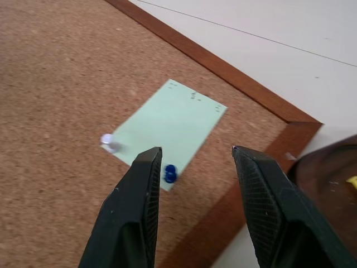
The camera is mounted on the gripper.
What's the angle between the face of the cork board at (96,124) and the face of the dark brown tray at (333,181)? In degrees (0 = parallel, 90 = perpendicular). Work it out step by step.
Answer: Normal (right, down, forward): [0.07, -0.56, -0.83]
Other normal: [0.08, -0.56, -0.83]
Result: 1°
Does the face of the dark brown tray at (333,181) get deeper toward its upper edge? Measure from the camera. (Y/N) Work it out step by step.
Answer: Normal (right, down, forward): [0.08, -0.56, -0.83]
Result: Y
